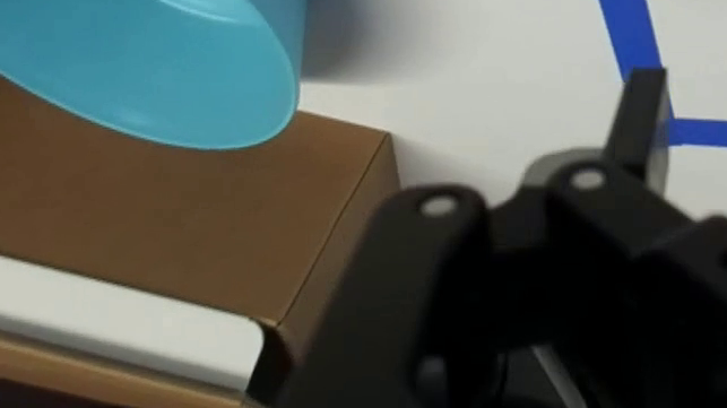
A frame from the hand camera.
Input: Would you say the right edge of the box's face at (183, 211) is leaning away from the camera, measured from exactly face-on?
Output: no
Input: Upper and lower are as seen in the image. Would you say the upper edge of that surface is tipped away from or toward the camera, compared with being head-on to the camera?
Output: away
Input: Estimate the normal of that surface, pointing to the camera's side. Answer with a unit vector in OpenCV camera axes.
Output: x=-0.13, y=-0.55, z=-0.83
